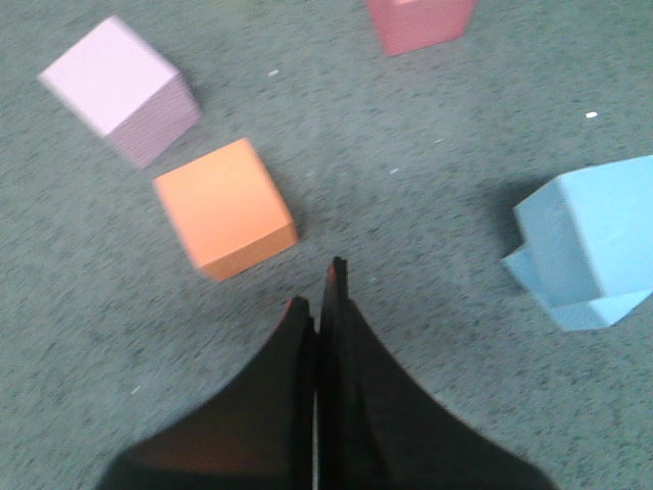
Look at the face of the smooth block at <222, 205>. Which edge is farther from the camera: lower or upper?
the upper edge
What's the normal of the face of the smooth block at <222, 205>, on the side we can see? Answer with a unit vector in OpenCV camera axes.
(0.00, -0.21, -0.98)
